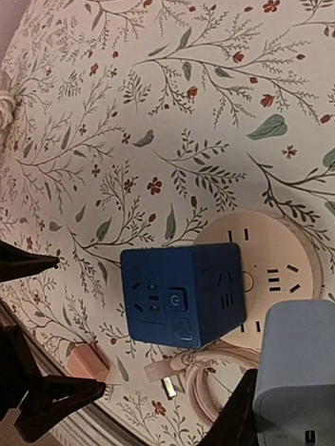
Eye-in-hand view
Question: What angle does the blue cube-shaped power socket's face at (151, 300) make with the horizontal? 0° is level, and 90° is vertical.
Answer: 1°

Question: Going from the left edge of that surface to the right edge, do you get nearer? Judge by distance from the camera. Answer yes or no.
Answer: yes

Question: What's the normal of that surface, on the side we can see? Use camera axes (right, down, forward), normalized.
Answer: x=-0.63, y=-0.02, z=-0.78

